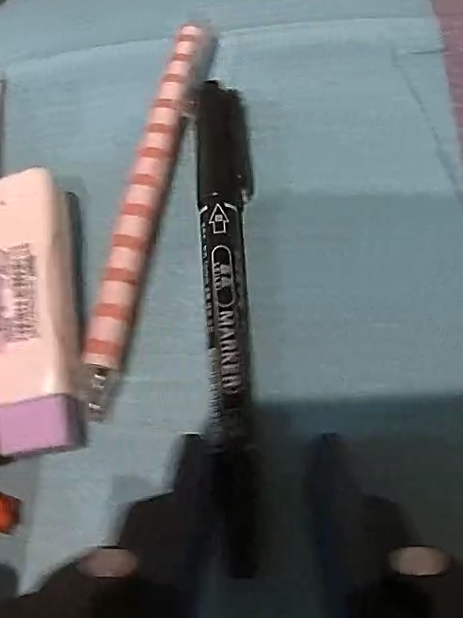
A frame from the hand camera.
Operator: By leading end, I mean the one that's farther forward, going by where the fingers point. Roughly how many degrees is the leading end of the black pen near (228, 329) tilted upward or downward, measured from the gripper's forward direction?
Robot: 52° upward
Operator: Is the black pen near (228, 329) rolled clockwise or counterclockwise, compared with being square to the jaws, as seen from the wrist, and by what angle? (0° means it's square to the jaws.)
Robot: 5° counterclockwise
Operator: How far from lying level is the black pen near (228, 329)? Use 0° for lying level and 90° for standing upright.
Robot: 2°
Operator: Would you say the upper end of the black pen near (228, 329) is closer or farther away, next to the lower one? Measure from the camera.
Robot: Farther away
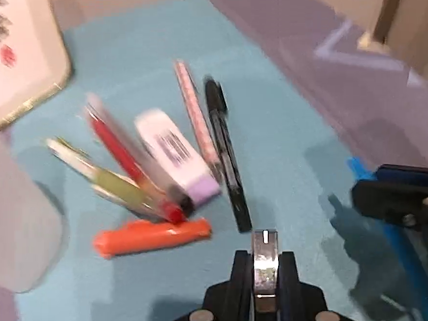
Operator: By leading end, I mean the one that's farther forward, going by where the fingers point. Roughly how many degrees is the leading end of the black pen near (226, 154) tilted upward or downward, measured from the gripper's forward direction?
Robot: 43° upward
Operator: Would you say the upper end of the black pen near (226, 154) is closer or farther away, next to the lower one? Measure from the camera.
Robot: Farther away
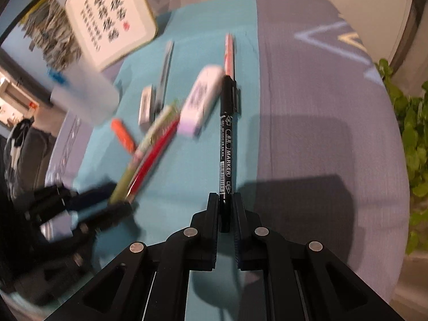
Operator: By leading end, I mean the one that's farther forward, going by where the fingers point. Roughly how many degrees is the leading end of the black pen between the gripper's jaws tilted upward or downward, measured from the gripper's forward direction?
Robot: 57° upward
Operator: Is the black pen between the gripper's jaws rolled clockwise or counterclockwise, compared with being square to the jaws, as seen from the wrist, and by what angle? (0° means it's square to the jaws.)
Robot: 2° clockwise
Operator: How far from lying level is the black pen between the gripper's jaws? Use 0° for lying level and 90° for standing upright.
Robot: 2°
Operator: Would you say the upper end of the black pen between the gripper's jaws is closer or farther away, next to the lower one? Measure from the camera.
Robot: Farther away
